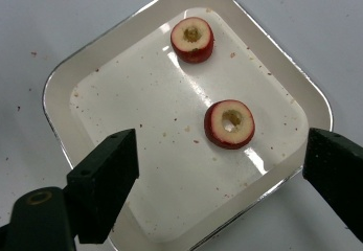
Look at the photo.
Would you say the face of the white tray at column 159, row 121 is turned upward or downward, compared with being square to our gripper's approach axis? upward
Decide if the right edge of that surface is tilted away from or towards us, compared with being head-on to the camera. towards us
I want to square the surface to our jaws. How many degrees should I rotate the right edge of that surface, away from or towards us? turn it 7 deg away from us
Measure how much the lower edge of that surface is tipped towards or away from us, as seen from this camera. 15 deg towards us
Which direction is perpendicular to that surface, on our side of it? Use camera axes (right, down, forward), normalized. (-0.19, -0.24, -0.95)
